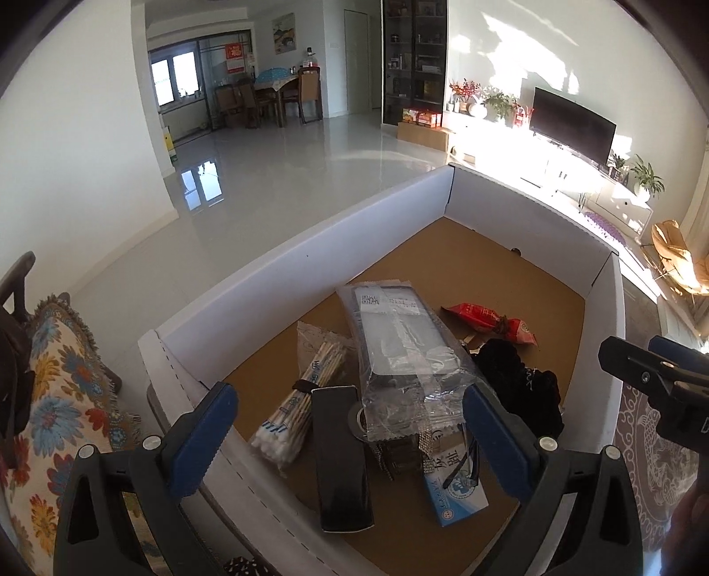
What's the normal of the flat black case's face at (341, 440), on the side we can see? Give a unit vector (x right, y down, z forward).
x=-0.07, y=-0.71, z=-0.71
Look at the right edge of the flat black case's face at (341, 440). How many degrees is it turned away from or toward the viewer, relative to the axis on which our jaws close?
6° toward
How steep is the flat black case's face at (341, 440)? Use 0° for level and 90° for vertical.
4°
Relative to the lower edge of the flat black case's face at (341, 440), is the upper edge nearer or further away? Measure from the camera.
further away
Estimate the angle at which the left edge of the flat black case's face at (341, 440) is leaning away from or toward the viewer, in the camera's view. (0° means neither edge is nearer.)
6° away
